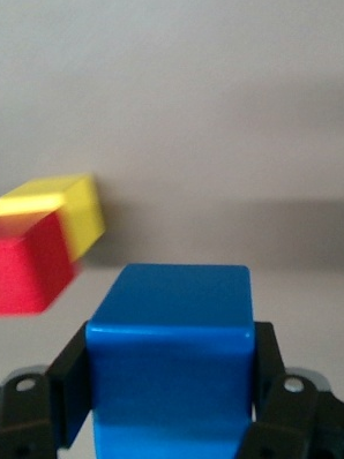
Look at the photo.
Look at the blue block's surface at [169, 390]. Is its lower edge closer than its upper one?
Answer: No
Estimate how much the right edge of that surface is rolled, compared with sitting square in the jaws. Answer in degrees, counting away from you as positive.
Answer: -5
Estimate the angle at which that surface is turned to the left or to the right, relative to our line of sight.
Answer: To the left by 10°
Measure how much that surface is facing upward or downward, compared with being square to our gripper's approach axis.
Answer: Downward by 2°
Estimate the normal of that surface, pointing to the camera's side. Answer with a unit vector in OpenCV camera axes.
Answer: (-0.15, 0.25, -0.96)
